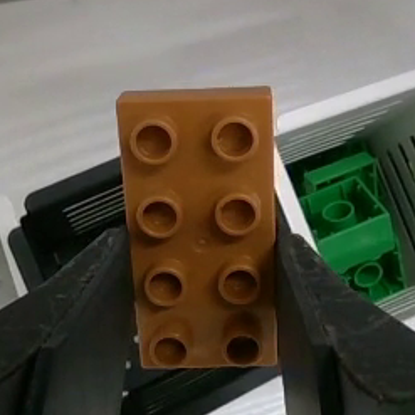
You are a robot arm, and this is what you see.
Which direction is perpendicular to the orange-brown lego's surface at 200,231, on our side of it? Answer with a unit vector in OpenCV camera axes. x=-0.01, y=0.33, z=-0.94
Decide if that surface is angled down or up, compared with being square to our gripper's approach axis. up
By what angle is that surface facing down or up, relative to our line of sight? down by 21°
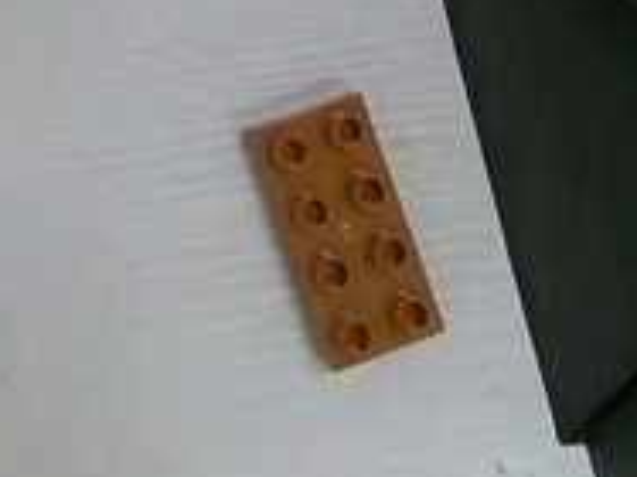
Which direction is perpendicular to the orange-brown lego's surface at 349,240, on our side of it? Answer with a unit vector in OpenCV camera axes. x=0.26, y=0.12, z=-0.96
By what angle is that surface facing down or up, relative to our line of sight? down by 7°
